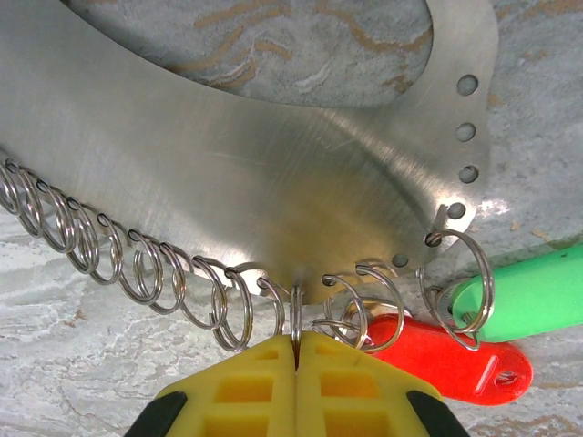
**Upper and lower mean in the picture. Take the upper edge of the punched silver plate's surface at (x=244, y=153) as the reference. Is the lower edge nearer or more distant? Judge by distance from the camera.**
more distant

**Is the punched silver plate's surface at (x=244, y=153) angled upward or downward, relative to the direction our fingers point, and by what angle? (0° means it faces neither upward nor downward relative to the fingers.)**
1° upward

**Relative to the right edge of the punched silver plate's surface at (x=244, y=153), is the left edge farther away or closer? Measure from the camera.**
farther away

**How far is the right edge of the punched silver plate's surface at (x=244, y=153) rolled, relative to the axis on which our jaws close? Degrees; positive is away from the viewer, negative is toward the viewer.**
-11

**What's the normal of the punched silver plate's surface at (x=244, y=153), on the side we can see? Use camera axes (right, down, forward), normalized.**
[-0.19, 0.40, -0.90]

